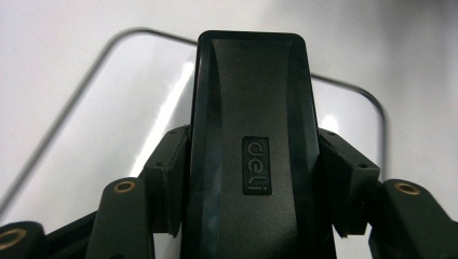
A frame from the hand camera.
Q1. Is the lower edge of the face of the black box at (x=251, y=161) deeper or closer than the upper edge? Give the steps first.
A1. Normal (right, down, forward): [0.05, -0.40, -0.91]
Result: Closer

